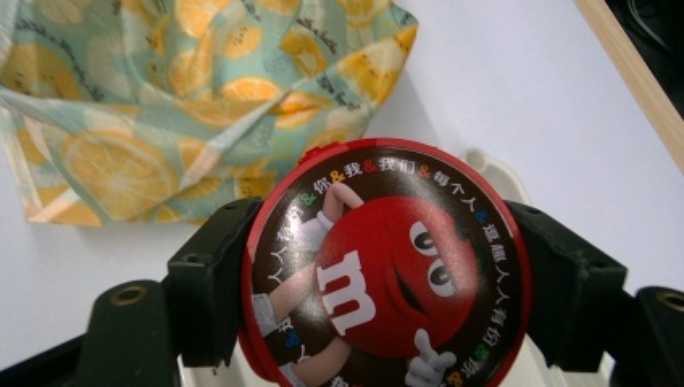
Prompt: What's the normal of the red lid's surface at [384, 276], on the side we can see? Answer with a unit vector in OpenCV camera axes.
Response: [0.02, -0.11, -0.99]

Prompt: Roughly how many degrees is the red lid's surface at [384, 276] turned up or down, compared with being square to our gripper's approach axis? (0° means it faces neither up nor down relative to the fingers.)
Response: 24° up

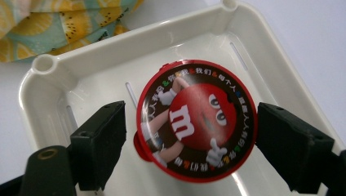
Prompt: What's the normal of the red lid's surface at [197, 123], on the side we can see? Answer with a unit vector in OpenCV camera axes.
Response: [0.09, -0.22, -0.97]

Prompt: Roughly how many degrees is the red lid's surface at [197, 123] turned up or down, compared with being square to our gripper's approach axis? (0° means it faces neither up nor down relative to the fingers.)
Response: 31° up

